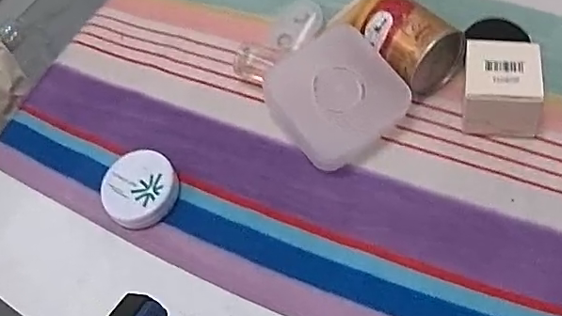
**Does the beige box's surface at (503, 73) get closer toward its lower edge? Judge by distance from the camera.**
Yes.

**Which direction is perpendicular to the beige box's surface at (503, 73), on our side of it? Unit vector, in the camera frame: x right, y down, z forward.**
[-0.21, -0.53, -0.82]

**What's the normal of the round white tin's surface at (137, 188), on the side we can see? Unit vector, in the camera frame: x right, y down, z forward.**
[-0.20, -0.53, -0.82]

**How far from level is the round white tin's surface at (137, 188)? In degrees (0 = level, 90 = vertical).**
1 degree.

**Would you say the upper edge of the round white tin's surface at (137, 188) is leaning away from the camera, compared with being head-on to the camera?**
Yes.

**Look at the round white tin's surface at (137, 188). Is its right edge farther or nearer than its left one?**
Nearer.

